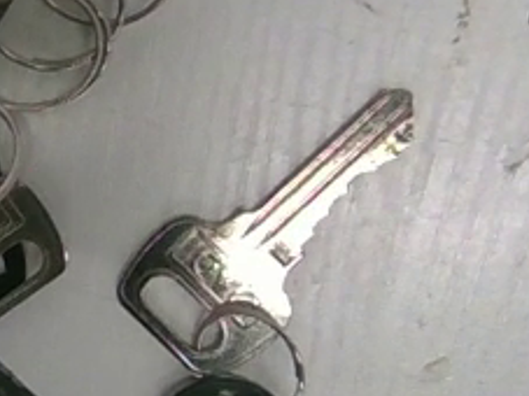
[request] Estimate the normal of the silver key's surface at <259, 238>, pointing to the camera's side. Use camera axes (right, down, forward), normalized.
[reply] (0.14, 0.11, -0.98)
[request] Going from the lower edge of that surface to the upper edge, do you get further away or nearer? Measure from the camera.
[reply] Nearer.
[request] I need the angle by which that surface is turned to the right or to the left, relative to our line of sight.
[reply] Right by 8°.
